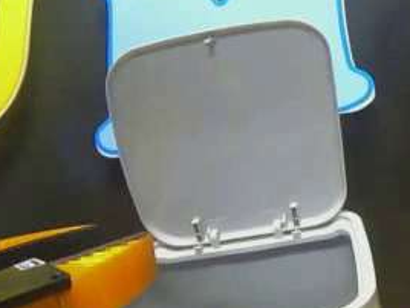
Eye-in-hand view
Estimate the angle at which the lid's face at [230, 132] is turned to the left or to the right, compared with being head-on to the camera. 11 deg to the left
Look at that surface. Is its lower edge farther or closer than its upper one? farther
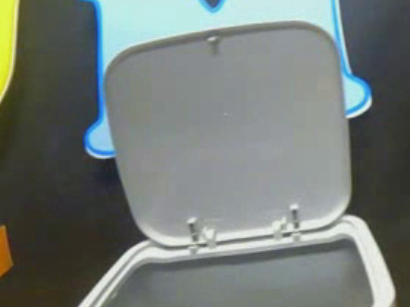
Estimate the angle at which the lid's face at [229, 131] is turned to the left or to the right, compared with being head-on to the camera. 9 deg to the left
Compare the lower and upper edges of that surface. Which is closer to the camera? the upper edge
